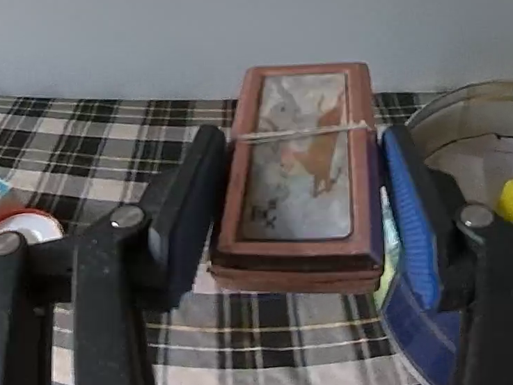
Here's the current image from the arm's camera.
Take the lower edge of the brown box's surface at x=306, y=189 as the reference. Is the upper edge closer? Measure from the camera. no
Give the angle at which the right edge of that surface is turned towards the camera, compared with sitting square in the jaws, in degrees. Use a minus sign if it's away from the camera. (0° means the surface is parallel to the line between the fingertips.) 4
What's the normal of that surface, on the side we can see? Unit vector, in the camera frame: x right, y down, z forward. (-0.14, -0.45, -0.88)
